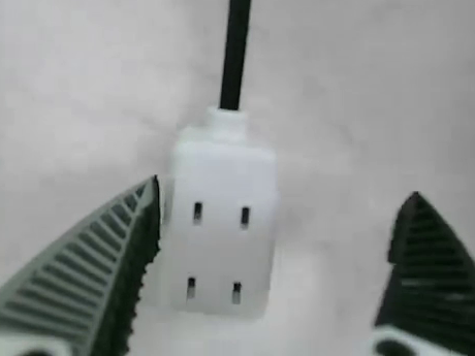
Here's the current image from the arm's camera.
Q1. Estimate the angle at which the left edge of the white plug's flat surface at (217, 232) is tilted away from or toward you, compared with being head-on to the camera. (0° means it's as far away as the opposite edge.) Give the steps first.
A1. Normal (right, down, forward): x=0.01, y=0.25, z=-0.97
Result: Away by 2 degrees

